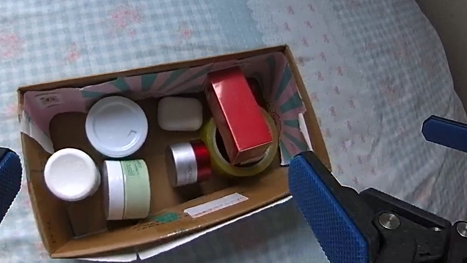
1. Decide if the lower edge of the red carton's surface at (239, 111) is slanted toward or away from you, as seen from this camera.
Toward
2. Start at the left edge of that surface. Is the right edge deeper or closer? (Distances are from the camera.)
Deeper
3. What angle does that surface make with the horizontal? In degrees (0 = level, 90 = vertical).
18°
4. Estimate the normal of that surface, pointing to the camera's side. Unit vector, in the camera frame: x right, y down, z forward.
x=0.15, y=-0.41, z=-0.90
